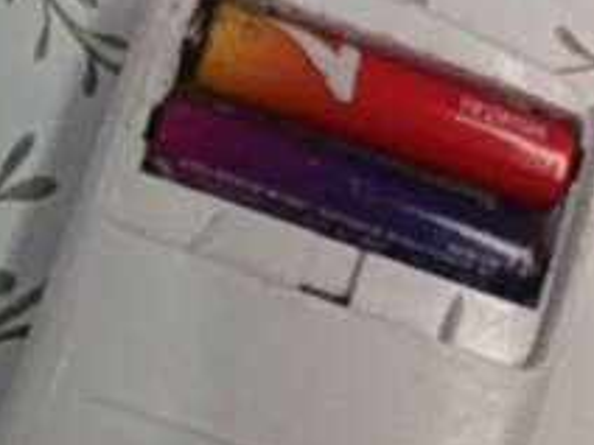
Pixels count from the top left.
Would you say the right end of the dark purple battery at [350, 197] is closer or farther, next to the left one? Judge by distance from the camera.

Farther

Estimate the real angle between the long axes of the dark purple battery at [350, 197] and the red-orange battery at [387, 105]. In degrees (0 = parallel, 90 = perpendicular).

2 degrees

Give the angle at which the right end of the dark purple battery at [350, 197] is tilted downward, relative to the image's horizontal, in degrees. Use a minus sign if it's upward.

20

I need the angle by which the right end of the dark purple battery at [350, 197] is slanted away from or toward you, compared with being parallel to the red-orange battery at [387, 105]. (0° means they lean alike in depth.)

Away by 2 degrees

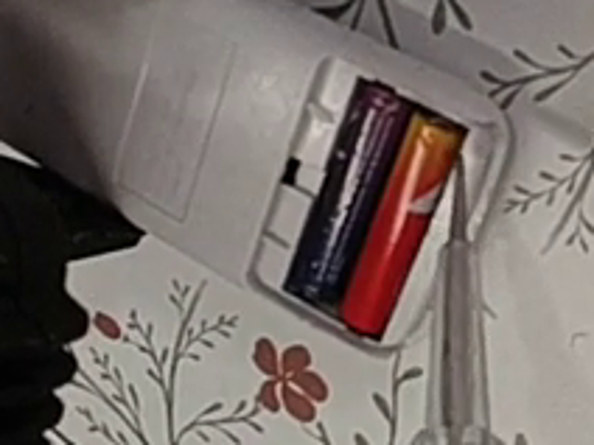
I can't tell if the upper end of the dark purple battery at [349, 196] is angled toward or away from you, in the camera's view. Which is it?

Toward

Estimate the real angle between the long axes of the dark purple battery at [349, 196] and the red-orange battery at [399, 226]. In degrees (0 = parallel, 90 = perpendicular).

1 degree

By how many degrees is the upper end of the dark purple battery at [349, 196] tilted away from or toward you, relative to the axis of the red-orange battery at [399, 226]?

Toward by 1 degree

